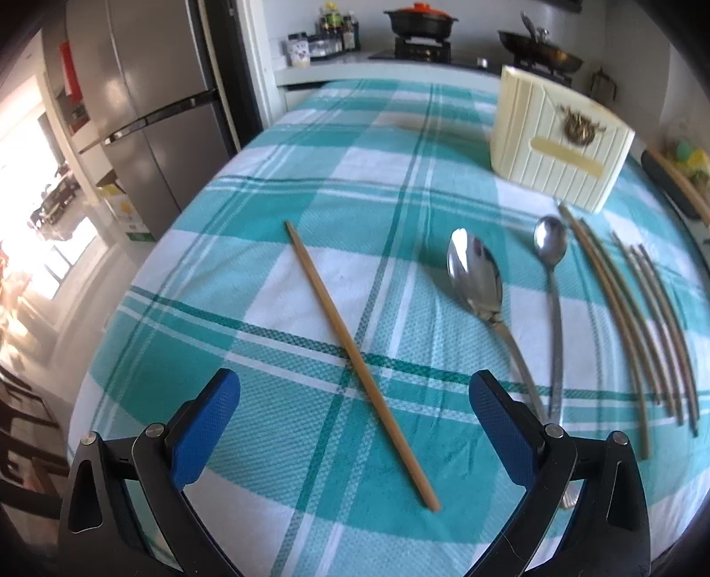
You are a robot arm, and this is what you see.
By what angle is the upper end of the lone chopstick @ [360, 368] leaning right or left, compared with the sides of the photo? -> Left by 28°
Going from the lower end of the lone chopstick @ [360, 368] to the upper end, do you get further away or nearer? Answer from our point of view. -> Further away
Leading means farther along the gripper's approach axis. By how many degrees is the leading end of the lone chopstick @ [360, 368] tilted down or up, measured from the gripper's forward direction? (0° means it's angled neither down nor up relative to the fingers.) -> Up by 37°
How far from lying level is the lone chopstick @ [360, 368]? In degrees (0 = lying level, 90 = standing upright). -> 1°
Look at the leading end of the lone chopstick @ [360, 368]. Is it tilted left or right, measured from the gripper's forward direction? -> Left
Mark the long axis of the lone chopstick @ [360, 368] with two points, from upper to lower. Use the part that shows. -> [287, 220] and [438, 510]
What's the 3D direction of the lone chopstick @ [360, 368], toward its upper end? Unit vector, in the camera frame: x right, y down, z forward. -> (-0.42, -0.71, 0.56)
